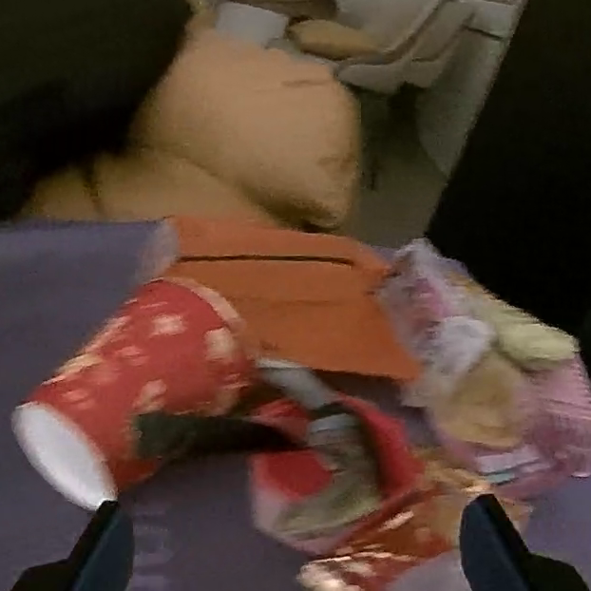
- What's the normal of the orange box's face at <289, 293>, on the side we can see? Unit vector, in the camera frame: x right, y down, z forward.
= [0.22, -0.69, -0.69]
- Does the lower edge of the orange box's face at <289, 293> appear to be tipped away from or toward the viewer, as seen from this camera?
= Toward.
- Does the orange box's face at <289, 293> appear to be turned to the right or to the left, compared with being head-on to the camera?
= Right.
